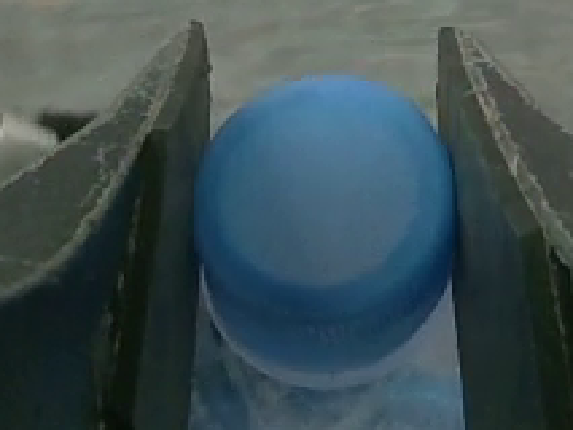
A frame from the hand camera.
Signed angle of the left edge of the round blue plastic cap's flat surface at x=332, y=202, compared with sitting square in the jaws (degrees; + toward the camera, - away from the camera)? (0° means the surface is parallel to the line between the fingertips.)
-1
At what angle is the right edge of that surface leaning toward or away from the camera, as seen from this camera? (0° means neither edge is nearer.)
2 degrees toward the camera
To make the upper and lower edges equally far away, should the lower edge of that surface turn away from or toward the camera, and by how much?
turn it 21 degrees away from the camera
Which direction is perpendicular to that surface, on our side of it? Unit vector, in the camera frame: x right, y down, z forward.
(-0.07, -0.35, -0.93)
